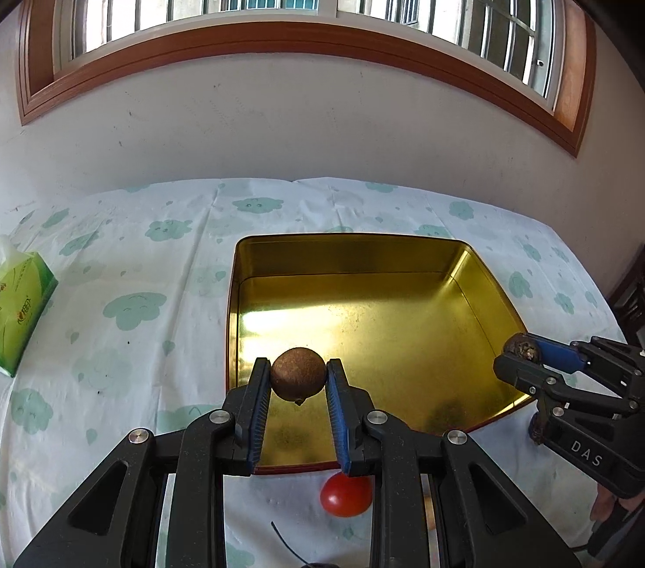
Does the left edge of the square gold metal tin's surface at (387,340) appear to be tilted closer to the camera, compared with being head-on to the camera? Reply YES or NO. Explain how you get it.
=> Normal (right, down, forward): (0.13, -0.68, -0.72)
Result: YES
